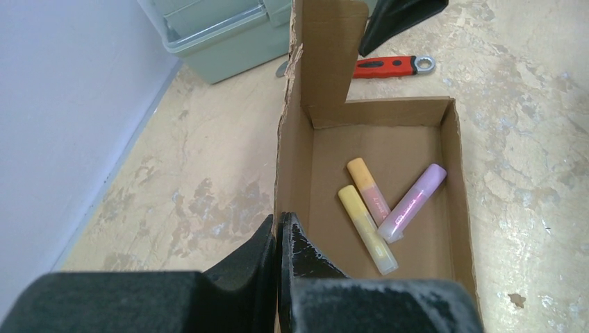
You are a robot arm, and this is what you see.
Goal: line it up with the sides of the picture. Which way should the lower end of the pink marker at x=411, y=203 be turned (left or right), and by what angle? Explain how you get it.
Ends: lower x=383, y=238; upper x=440, y=166
Result: turn it 39 degrees right

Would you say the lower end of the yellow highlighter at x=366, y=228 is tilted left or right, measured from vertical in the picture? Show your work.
Ends: lower x=390, y=272; upper x=344, y=187
Result: right

